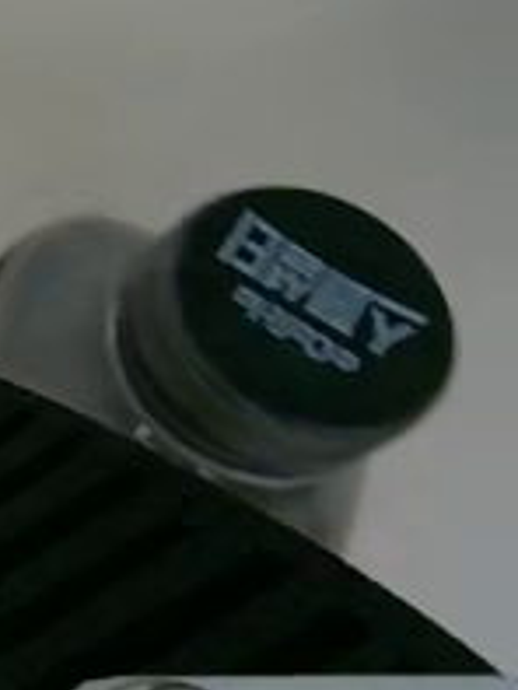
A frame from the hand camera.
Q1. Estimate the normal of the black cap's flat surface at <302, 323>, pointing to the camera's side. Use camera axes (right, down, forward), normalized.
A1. x=0.44, y=-0.37, z=-0.82

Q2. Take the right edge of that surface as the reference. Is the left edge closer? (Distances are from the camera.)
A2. yes

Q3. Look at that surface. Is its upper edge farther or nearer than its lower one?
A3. farther

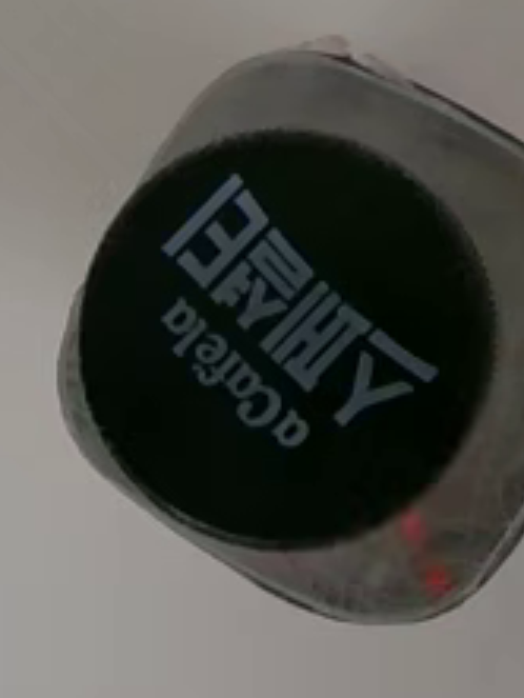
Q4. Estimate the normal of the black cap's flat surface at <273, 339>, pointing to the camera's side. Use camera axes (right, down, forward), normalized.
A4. x=-0.17, y=0.04, z=-0.98

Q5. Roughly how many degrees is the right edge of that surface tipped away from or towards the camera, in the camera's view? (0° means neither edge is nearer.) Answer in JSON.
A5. {"direction": "towards", "degrees": 9}

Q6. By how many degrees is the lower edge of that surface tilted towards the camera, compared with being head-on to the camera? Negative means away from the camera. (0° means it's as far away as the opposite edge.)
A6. -2

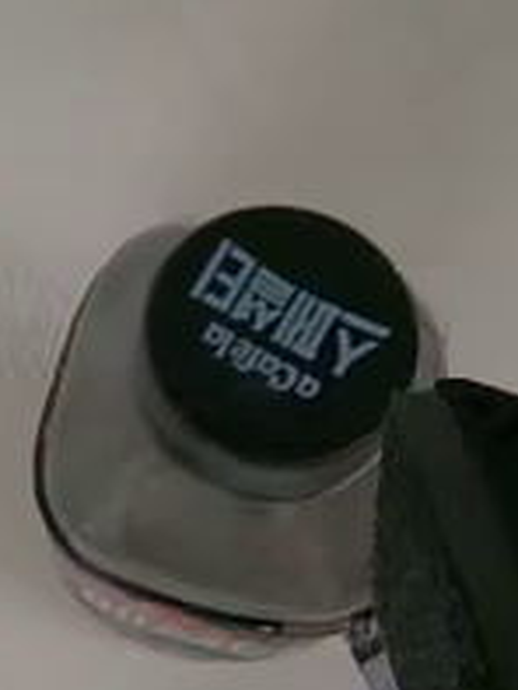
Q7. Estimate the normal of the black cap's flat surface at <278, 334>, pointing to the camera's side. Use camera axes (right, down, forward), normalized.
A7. x=0.11, y=-0.29, z=-0.95

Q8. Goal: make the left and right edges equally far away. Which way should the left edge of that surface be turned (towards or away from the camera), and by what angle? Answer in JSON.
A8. {"turn": "away", "degrees": 7}

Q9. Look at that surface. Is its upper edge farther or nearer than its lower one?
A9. farther

